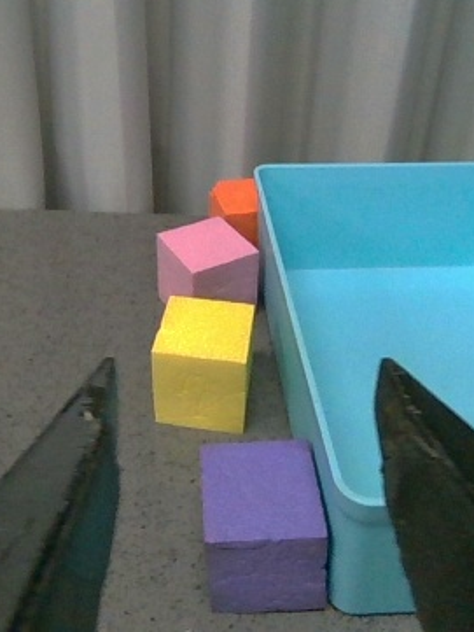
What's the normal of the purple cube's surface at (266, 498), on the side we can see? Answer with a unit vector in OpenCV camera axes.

[0.01, -0.78, -0.62]

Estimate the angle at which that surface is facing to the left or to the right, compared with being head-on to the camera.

right by 3 deg

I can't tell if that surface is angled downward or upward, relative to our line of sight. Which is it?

up

